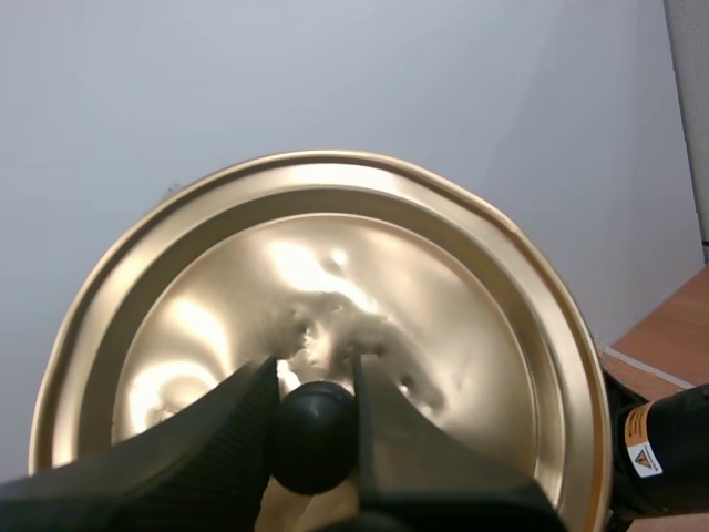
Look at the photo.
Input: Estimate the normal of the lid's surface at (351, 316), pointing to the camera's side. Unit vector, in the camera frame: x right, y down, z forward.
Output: [0.03, -0.17, -0.98]
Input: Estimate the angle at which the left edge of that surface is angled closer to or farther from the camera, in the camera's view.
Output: 1° closer
